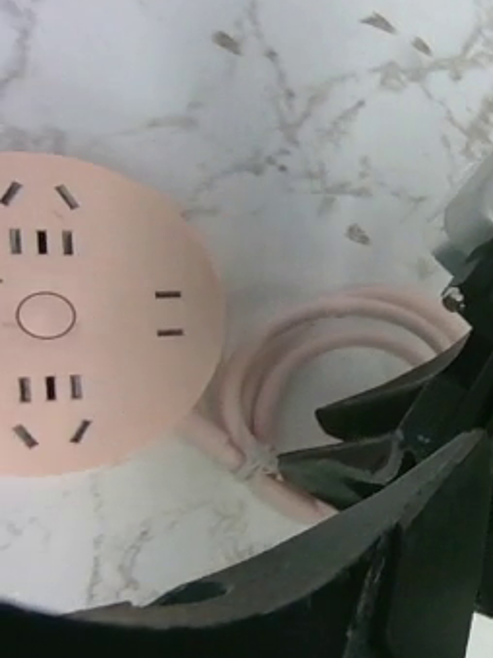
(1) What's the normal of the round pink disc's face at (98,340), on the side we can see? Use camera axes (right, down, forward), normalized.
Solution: x=0.17, y=-0.02, z=-0.99
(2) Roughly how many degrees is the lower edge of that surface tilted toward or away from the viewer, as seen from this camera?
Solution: 0°
